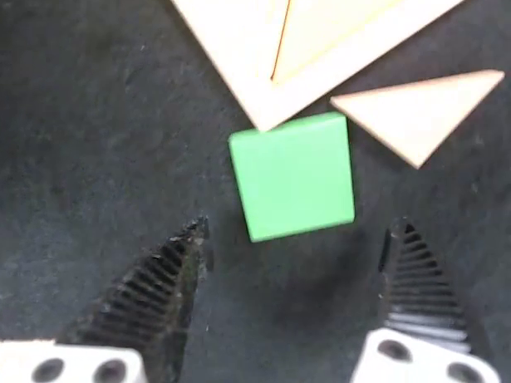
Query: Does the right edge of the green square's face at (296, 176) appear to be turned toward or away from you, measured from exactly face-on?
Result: Away
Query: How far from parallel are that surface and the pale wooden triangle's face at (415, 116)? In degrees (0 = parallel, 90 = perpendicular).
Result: 2 degrees
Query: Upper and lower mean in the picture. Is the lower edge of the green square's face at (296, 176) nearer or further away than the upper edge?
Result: Further away
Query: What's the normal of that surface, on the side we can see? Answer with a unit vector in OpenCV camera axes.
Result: x=0.08, y=0.38, z=-0.92
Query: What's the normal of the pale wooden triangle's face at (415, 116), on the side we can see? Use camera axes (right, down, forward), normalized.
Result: x=0.05, y=0.38, z=-0.92
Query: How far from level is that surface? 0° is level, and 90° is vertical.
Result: 3 degrees
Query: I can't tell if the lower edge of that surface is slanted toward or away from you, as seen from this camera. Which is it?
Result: Away
